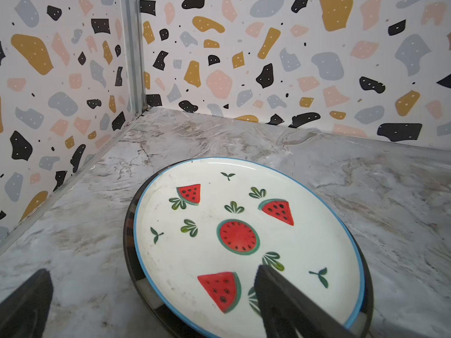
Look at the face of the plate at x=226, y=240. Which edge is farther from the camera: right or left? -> the right edge
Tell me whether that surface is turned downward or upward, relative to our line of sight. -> upward
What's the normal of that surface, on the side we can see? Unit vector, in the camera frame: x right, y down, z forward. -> x=0.15, y=-0.79, z=-0.59
